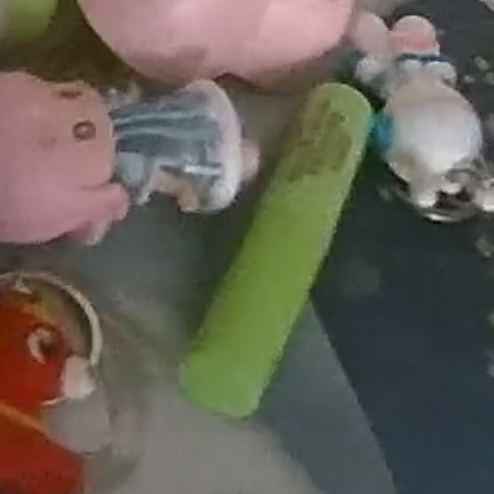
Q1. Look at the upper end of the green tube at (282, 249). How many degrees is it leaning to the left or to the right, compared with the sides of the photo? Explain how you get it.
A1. Ends: upper (349, 86); lower (207, 409)
Result: right by 24°

